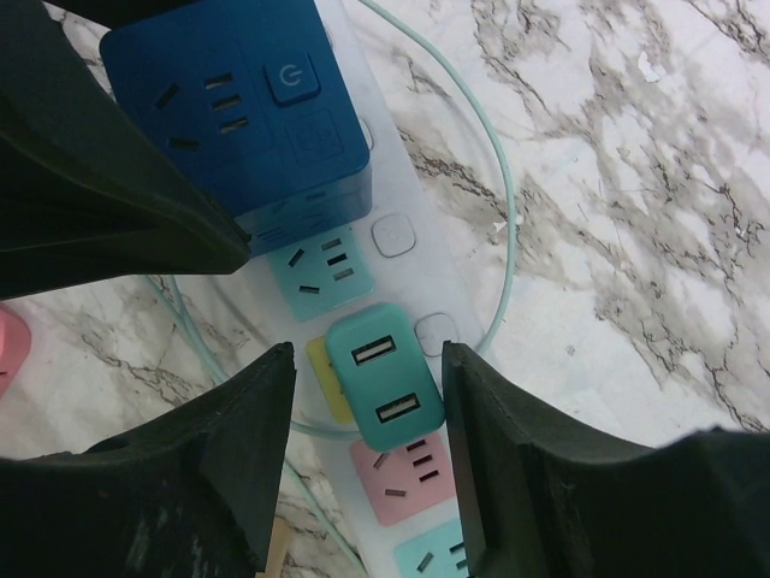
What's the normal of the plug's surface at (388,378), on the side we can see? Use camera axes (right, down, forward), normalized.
(0.04, -0.02, -1.00)
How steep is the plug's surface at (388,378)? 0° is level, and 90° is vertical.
3 degrees
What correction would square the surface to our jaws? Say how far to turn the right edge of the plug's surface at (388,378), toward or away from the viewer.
turn it 3 degrees toward the viewer
